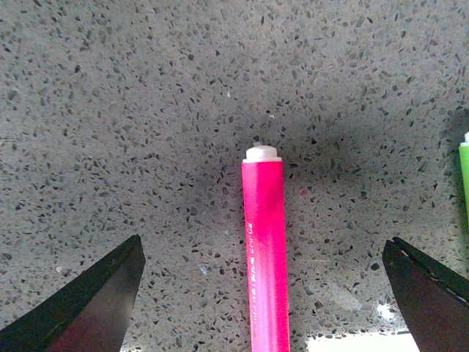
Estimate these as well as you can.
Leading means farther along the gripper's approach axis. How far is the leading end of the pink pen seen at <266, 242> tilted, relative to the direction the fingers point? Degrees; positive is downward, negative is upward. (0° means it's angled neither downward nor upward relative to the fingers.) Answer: -63
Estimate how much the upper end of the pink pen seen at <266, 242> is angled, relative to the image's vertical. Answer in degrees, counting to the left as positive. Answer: 2
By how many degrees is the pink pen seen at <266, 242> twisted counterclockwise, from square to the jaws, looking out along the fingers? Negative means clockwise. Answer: 4
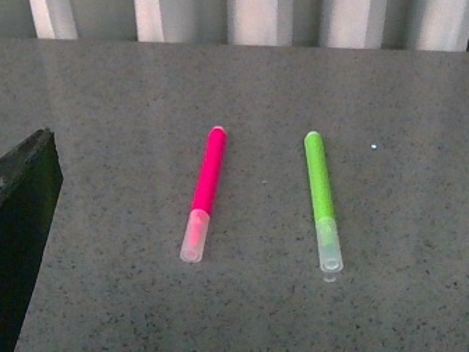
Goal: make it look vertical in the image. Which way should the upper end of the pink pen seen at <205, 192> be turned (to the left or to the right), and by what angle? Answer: turn it left by 13 deg
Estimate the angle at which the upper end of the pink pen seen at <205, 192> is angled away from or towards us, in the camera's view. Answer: away by 44 deg
